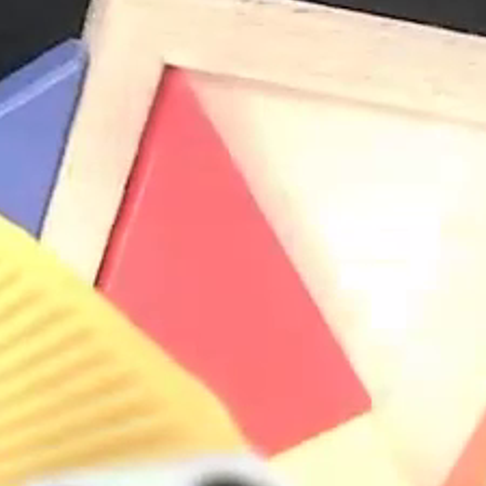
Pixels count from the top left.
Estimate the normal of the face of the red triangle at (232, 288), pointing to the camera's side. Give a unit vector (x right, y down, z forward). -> x=0.31, y=0.50, z=-0.81
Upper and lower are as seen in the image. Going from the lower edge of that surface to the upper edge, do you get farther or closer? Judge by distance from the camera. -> Closer.
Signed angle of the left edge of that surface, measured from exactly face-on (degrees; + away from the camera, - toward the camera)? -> -21
